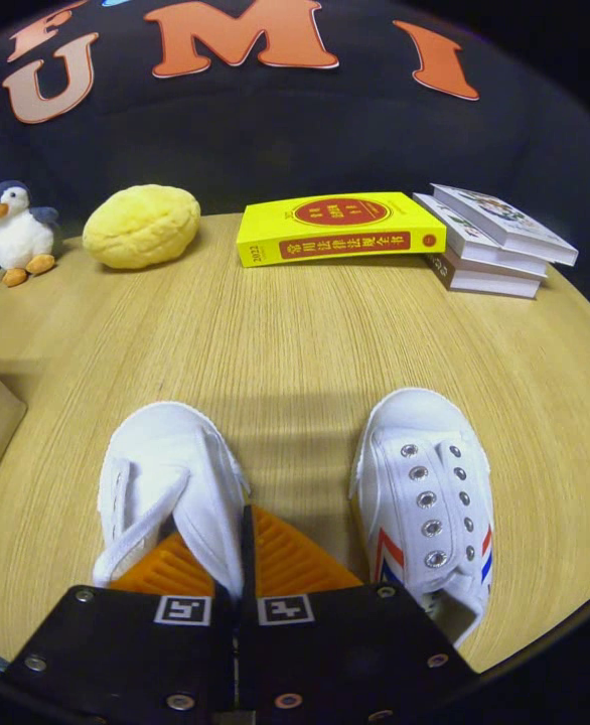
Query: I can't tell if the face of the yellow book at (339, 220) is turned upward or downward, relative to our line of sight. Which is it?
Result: Up.
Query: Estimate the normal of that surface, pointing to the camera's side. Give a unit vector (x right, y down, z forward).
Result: (-0.11, -0.65, -0.75)
